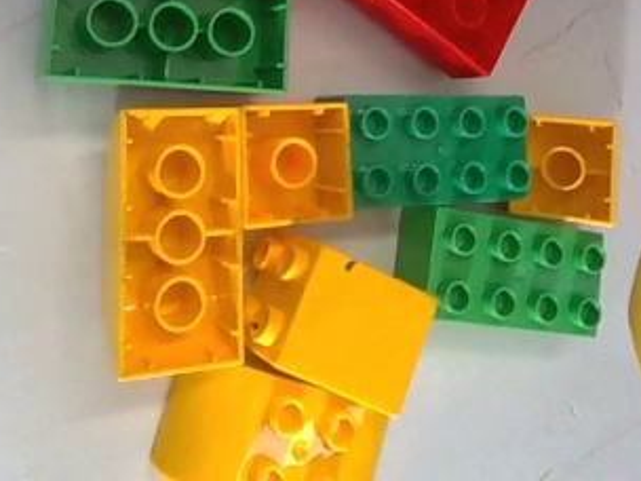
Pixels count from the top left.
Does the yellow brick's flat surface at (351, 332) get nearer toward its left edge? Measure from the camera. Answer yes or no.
yes
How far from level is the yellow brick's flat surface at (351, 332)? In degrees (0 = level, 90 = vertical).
1°
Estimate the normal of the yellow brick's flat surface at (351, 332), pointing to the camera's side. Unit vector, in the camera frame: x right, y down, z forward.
x=0.43, y=0.14, z=-0.89
